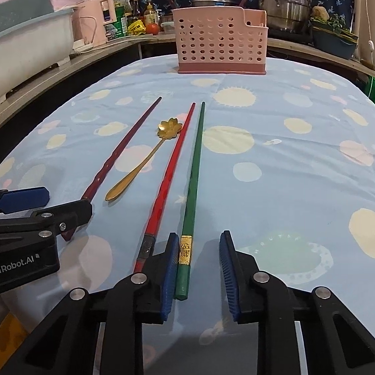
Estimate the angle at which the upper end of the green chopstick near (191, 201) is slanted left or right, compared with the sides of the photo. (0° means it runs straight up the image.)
7 degrees right
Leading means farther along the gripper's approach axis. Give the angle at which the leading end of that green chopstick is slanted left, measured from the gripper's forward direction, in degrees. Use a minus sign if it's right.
-4
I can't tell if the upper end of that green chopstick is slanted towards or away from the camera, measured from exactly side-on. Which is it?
away
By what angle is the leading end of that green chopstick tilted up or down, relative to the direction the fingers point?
32 degrees up
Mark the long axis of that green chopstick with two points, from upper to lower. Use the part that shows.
(203, 101) and (180, 300)
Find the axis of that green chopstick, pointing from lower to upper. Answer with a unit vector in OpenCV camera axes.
[0.10, -0.73, 0.68]
